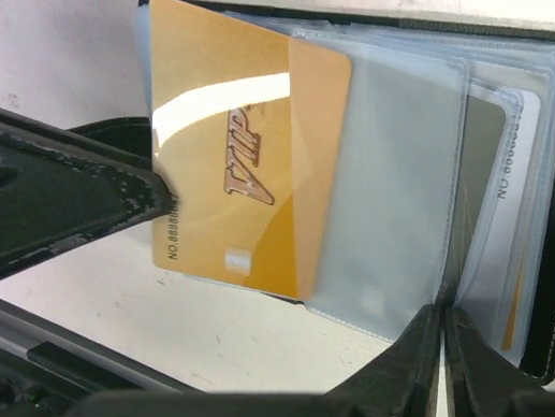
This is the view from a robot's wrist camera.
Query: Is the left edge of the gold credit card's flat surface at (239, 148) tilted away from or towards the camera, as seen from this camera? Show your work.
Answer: Normal (right, down, forward): (-0.34, 0.39, -0.86)
Result: Away from the camera
